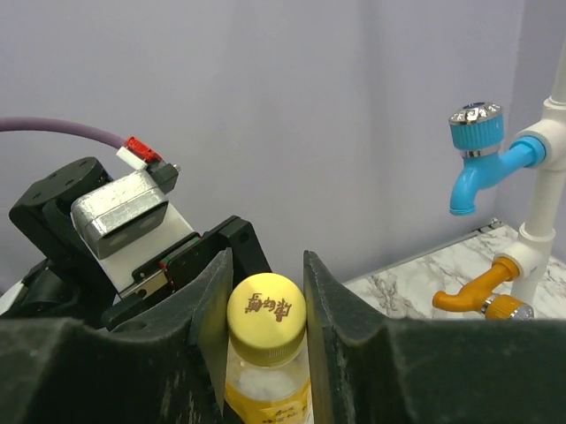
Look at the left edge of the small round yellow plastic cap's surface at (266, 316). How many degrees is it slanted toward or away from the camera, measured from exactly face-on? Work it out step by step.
Normal (right, down, forward): [-0.05, -0.59, -0.81]
Result: away by 5 deg
